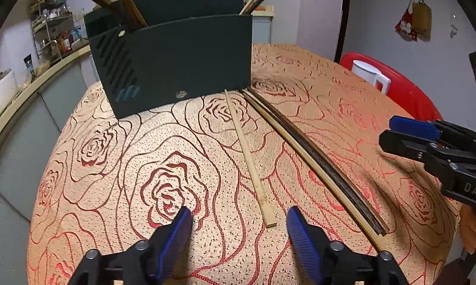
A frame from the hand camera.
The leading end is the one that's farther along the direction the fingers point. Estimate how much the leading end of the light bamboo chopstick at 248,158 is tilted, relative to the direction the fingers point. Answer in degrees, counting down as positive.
-34

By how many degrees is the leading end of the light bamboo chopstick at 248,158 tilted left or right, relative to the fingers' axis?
14° left

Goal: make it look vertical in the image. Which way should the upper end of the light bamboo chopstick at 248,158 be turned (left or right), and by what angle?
turn it 19° right

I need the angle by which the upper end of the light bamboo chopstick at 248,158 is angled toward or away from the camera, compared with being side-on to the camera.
48° away from the camera

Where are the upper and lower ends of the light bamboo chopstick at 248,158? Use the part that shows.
224,89 and 271,227

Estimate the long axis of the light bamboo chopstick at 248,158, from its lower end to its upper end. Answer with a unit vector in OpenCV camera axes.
(-0.21, -0.67, 0.72)

